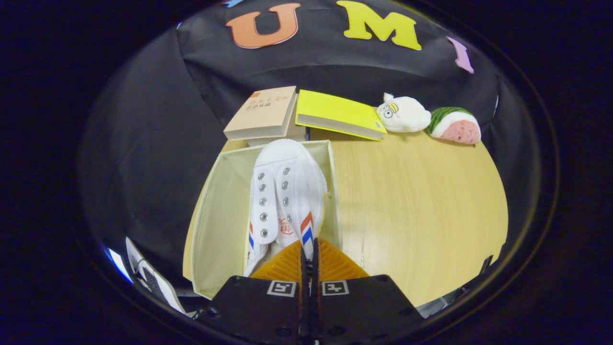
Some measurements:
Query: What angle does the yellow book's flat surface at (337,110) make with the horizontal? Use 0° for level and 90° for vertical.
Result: 22°
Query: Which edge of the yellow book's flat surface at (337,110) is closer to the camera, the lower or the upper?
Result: lower
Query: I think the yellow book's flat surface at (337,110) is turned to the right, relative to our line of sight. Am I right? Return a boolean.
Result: true
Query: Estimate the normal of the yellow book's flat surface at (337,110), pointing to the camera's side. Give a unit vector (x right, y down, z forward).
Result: [0.21, -0.49, -0.84]
